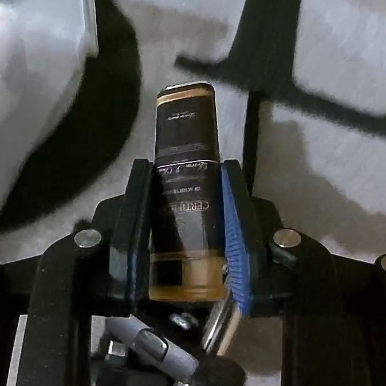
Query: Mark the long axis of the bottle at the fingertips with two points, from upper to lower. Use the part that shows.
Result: <185, 82> and <186, 302>
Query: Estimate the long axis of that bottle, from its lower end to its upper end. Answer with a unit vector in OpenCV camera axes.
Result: (-0.02, -0.93, 0.36)
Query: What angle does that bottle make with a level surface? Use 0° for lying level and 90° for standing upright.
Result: 3 deg
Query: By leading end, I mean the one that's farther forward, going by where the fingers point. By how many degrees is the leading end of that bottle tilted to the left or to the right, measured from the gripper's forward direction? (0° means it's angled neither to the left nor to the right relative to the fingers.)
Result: 0 deg
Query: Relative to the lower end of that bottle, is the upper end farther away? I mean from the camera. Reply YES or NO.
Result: YES
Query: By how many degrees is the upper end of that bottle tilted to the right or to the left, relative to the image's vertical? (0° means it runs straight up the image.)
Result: 0 deg
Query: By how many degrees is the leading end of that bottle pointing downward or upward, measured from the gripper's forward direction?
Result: 36 deg upward
